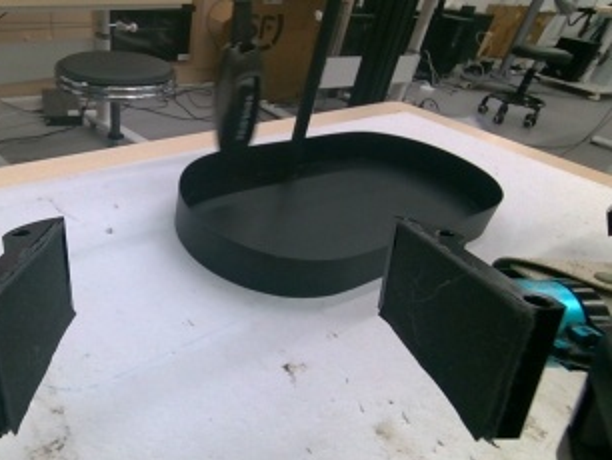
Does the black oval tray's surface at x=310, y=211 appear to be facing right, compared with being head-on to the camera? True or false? true
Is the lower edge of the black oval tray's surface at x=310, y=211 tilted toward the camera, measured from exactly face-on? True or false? true
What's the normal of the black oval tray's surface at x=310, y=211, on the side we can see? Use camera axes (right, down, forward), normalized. (0.26, -0.82, -0.51)
